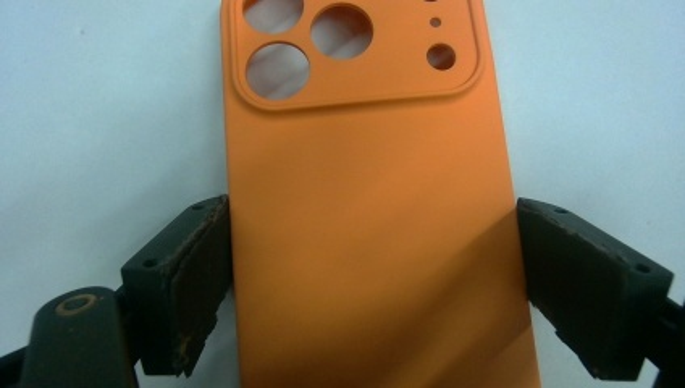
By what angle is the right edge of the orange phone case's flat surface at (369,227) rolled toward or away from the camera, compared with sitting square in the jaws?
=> 0°
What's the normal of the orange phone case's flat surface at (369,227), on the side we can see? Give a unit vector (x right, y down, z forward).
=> [0.00, -0.12, -0.99]
